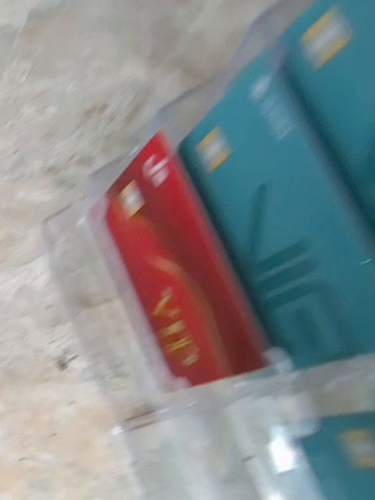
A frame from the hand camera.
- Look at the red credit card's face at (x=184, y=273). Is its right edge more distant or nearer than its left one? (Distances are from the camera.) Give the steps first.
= Normal (right, down, forward): [-0.71, 0.21, -0.68]
Result: nearer
